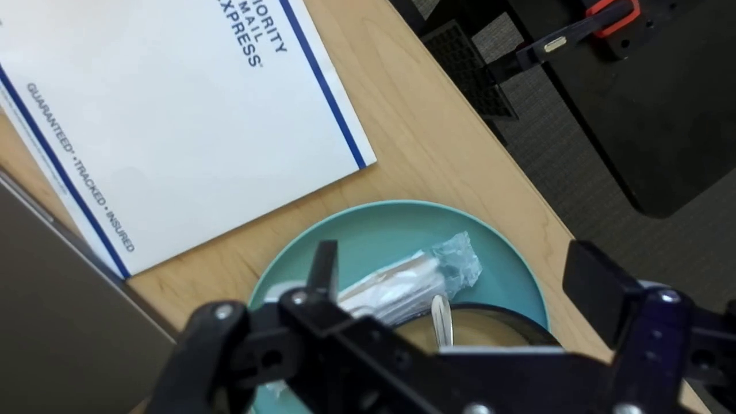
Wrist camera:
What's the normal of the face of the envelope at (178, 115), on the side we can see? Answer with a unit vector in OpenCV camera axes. (0.06, 0.16, -0.98)
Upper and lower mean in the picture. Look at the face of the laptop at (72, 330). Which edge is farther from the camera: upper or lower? Lower
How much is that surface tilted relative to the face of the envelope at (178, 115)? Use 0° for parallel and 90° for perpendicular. 3 deg
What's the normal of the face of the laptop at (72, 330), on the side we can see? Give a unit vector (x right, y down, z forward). (0.06, 0.20, -0.98)
